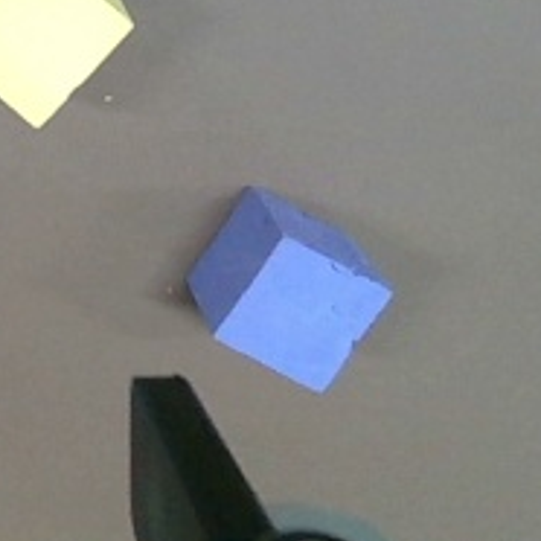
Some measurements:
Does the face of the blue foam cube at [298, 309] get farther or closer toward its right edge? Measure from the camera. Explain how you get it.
Normal (right, down, forward): x=0.23, y=0.45, z=-0.86
Result: Farther.
